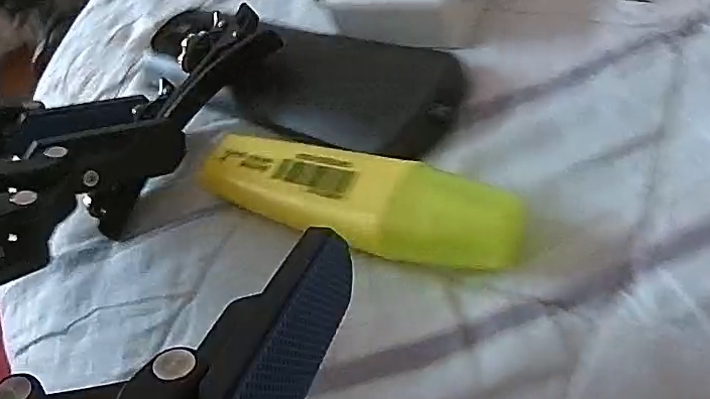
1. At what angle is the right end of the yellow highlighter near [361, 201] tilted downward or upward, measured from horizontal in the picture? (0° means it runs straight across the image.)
15 degrees down
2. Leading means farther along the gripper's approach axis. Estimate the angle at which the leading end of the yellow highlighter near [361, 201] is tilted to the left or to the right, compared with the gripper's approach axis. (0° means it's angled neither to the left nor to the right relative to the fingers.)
69 degrees left
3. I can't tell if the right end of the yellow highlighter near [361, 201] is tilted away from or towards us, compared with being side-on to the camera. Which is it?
Towards
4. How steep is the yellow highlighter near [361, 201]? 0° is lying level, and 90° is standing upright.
0 degrees
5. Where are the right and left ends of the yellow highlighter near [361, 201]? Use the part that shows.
[522, 239] and [204, 155]
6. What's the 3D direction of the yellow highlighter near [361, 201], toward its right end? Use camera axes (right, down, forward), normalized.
(0.79, 0.20, -0.58)
